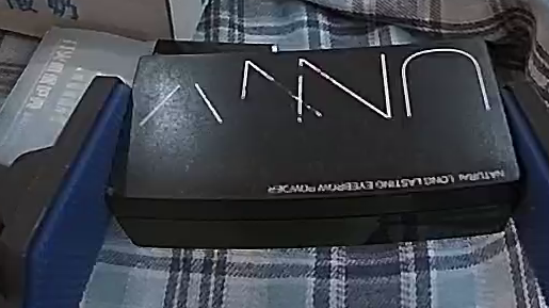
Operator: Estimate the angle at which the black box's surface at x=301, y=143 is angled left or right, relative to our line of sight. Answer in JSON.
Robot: {"direction": "left", "degrees": 4}
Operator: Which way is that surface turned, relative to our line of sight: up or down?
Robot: Up
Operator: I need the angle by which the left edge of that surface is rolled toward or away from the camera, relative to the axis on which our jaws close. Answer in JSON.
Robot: {"direction": "away", "degrees": 3}
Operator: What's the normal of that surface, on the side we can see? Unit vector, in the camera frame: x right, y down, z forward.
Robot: x=-0.09, y=-0.49, z=-0.86
